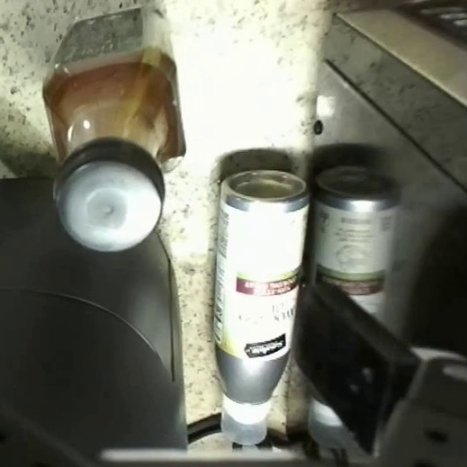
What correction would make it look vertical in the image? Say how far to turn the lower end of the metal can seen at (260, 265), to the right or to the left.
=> turn it 5° to the right
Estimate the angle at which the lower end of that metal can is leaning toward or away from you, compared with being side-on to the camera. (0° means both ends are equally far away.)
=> 32° away from me
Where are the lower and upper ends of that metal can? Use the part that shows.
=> (252, 359) and (268, 170)
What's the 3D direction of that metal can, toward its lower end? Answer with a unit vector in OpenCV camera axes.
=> (-0.05, 0.87, 0.49)
